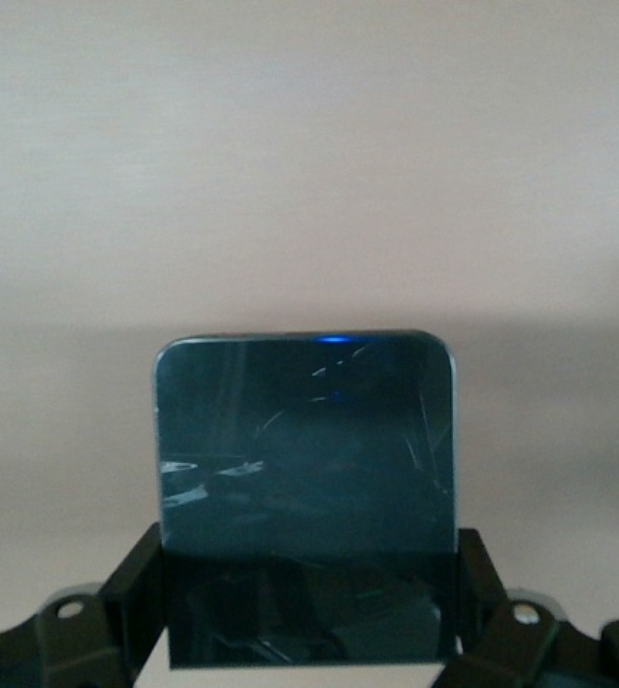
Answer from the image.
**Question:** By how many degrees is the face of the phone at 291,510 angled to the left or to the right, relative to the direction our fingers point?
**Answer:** 0°

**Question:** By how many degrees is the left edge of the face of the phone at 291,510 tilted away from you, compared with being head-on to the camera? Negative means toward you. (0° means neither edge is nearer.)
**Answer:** 6

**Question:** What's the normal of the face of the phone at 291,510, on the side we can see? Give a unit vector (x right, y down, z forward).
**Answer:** x=-0.08, y=0.02, z=-1.00

